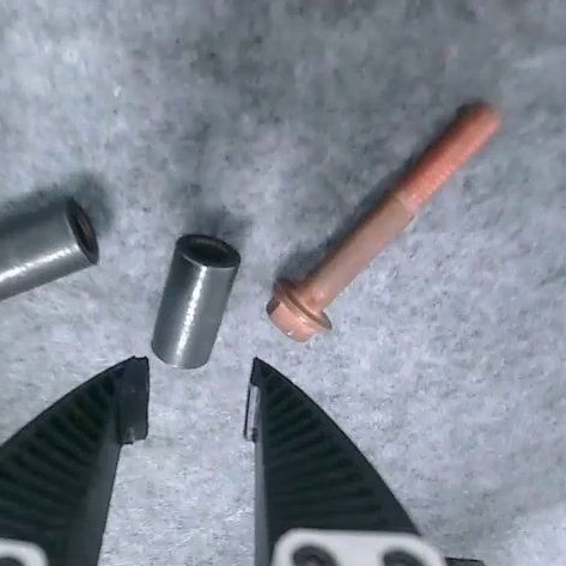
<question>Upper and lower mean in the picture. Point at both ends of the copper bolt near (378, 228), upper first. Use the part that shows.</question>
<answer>(491, 108) and (282, 331)</answer>
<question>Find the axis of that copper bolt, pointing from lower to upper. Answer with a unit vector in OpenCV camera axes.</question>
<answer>[0.65, -0.73, -0.19]</answer>
